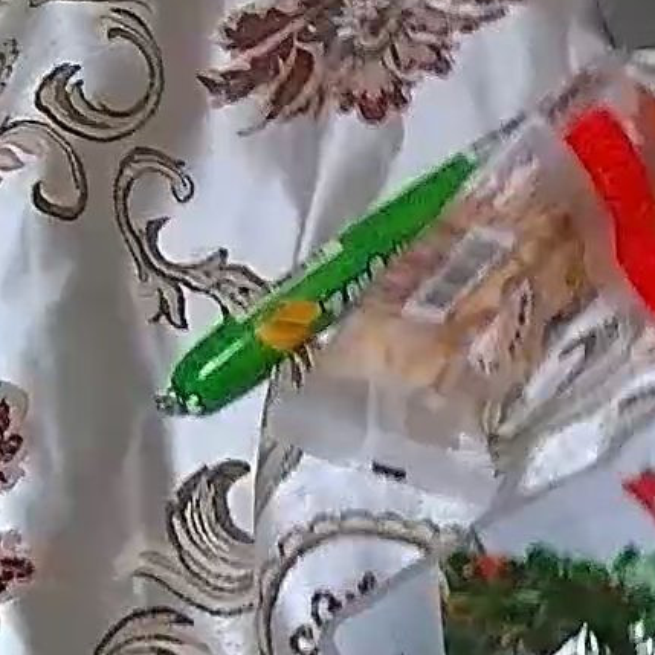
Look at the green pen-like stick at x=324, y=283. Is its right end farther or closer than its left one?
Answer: farther
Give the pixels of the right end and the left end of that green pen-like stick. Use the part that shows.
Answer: x=484, y=154 and x=172, y=421
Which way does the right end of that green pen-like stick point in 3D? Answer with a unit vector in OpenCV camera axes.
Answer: (0.77, -0.62, 0.15)
